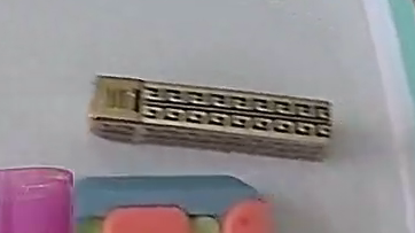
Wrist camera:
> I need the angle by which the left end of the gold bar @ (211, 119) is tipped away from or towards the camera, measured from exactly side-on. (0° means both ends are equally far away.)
7° towards
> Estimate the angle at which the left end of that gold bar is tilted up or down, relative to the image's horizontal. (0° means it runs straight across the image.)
7° up
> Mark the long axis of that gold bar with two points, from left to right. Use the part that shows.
(89, 105) and (332, 135)
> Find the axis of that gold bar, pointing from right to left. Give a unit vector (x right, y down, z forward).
(-0.99, -0.11, -0.12)
